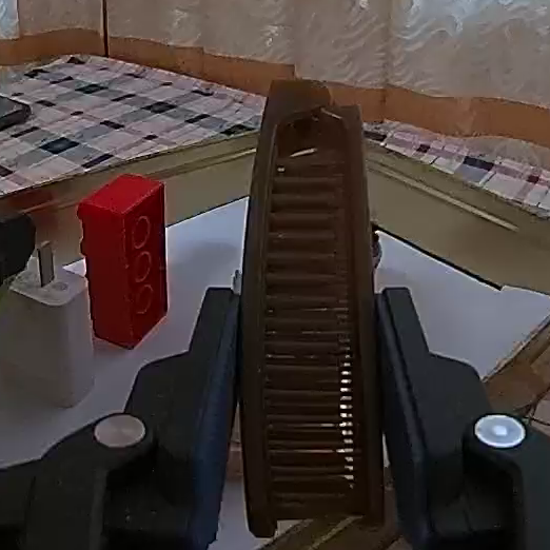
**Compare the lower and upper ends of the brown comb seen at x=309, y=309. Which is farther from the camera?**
upper

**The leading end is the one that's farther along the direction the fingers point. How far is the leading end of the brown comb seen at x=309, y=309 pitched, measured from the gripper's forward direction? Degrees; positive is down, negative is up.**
-38

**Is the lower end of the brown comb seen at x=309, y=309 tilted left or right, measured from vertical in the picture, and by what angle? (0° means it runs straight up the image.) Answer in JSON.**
{"direction": "none", "degrees": 0}

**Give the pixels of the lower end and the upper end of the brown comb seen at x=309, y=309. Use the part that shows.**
x=310, y=537 and x=307, y=79

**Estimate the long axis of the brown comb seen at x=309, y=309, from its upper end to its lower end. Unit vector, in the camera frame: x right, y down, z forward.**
x=-0.02, y=0.90, z=-0.43

